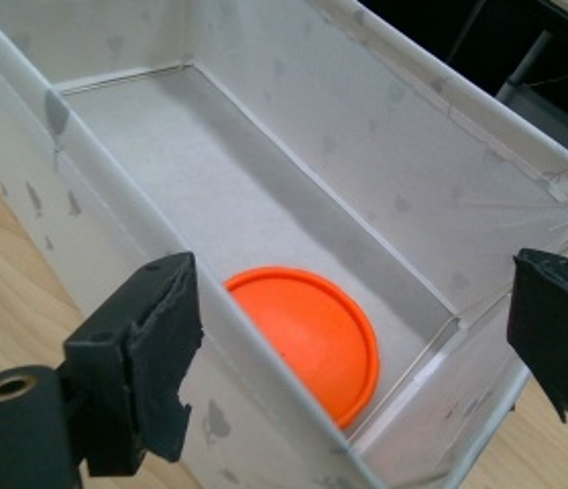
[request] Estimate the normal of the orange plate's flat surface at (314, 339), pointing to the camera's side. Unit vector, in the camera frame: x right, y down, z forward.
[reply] [0.15, -0.55, -0.82]
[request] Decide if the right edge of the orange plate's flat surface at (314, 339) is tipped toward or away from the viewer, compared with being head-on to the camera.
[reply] Away
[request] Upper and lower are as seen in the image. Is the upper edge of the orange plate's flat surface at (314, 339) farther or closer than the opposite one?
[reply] Farther
